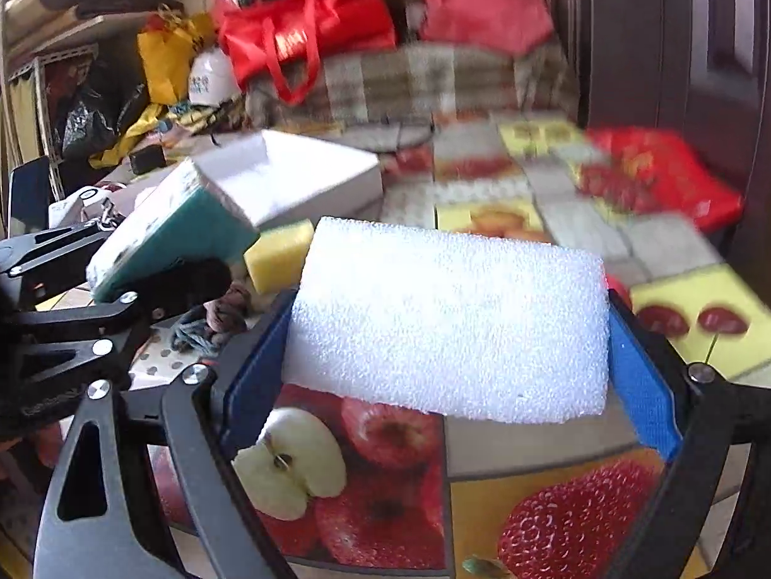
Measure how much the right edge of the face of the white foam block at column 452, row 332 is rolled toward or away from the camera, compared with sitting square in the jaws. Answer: 0°
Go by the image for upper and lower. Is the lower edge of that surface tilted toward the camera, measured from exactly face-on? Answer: Yep
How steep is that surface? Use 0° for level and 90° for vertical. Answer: 33°
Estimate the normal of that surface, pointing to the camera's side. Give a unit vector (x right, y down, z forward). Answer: [-0.14, -0.31, -0.94]
